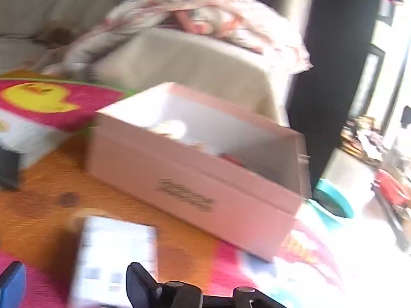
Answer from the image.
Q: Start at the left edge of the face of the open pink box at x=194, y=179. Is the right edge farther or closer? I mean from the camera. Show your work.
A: Normal (right, down, forward): [-0.22, 0.29, -0.93]
Result: closer
